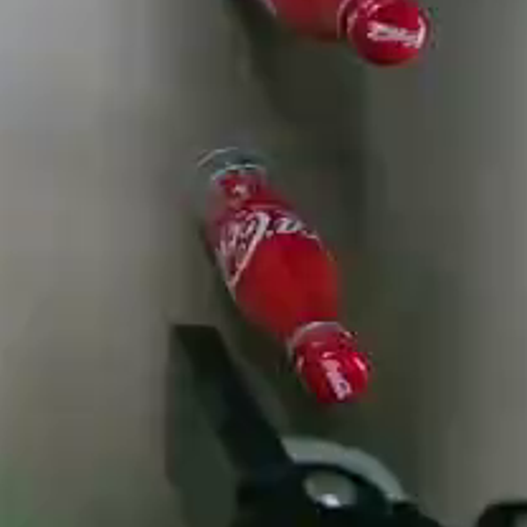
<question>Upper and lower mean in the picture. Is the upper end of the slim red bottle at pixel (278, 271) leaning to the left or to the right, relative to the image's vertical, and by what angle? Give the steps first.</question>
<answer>Ends: upper (212, 152); lower (350, 400)
Result: left by 29°</answer>
